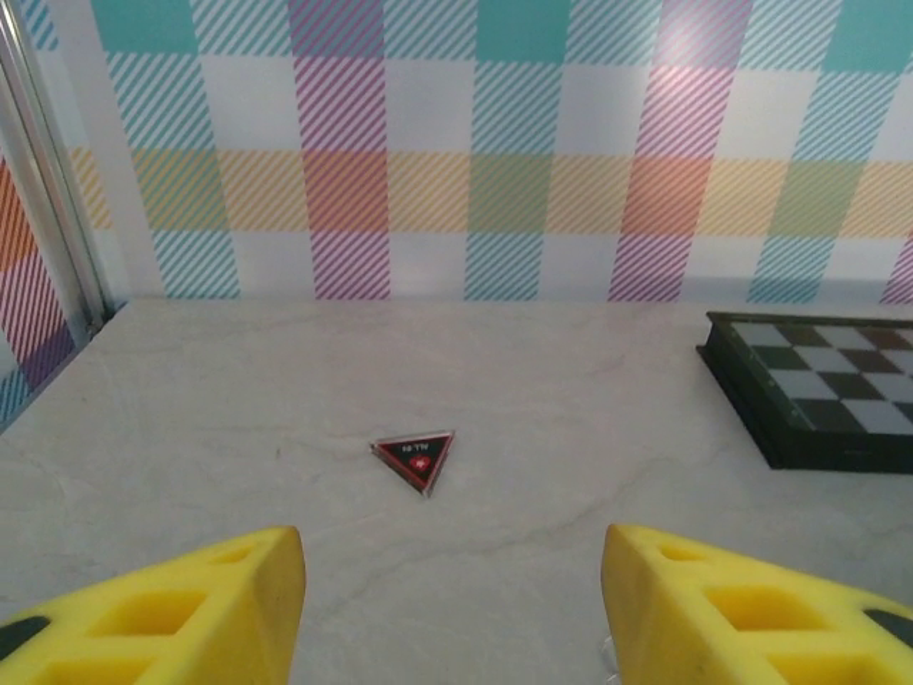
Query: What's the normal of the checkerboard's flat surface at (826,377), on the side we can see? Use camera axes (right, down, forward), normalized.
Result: x=0.03, y=-0.85, z=-0.53
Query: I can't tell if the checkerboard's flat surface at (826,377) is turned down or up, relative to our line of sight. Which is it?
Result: up
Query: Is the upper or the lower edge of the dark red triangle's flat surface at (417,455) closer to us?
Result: lower
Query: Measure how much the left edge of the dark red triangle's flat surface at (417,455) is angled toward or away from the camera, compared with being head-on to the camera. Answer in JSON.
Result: {"direction": "toward", "degrees": 1}
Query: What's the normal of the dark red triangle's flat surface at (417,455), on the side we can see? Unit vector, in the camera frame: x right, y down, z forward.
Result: x=0.05, y=-0.84, z=-0.54
